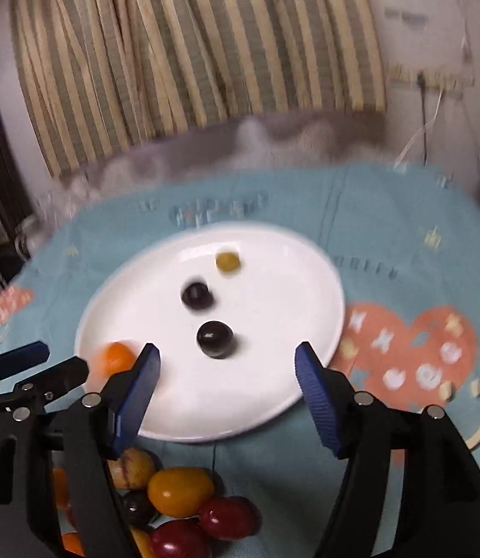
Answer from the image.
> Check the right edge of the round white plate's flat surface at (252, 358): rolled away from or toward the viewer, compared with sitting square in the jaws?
Toward.
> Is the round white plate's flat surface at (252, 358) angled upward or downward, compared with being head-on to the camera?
Up.
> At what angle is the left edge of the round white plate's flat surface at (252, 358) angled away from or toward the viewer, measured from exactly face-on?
Away by 11 degrees.
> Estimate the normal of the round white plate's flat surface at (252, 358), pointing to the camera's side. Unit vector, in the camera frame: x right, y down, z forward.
(-0.21, -0.74, -0.64)
